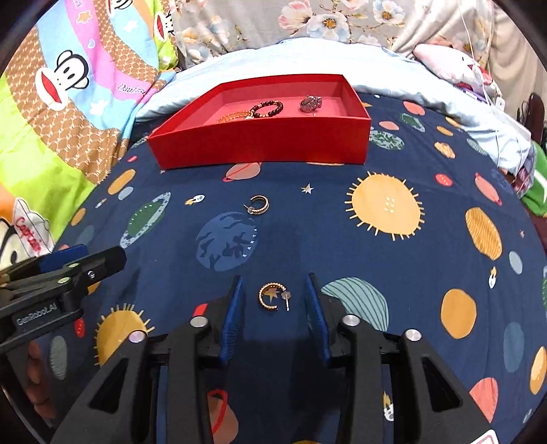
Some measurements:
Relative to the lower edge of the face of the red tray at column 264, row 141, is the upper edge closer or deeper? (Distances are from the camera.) Closer
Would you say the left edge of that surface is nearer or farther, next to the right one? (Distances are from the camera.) Farther
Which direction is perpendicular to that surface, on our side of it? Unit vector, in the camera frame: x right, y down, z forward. [-0.17, 0.79, -0.59]
